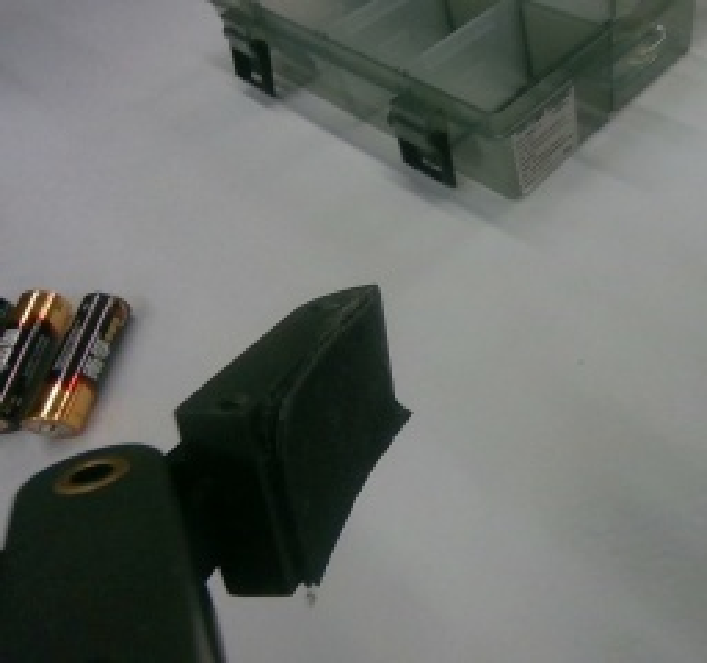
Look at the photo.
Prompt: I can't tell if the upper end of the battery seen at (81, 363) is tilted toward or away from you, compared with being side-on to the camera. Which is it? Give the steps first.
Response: Ends: upper (111, 295); lower (49, 436)
Axis, lower to upper (right, down, forward): [0.12, -0.83, 0.54]
Result: away

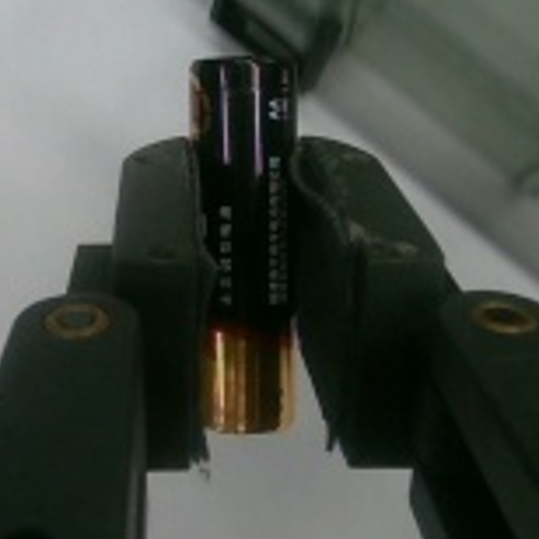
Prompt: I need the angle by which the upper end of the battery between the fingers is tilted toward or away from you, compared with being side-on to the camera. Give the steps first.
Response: Ends: upper (236, 58); lower (258, 432)
Axis, lower to upper (right, down, forward): [-0.05, -0.99, -0.13]
Result: 6 degrees toward

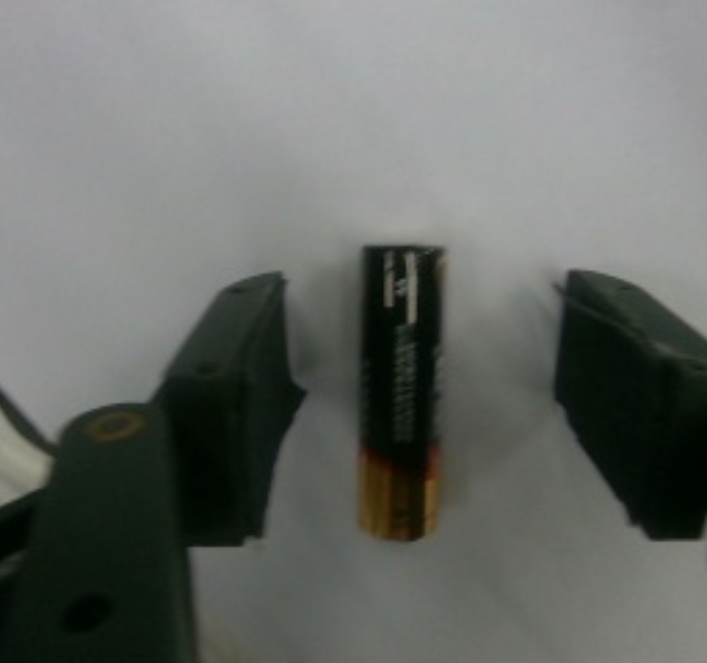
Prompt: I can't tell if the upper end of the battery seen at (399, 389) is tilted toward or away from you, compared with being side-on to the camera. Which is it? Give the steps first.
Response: Ends: upper (400, 246); lower (397, 539)
Axis, lower to upper (right, down, forward): [0.00, -0.98, -0.17]
Result: toward

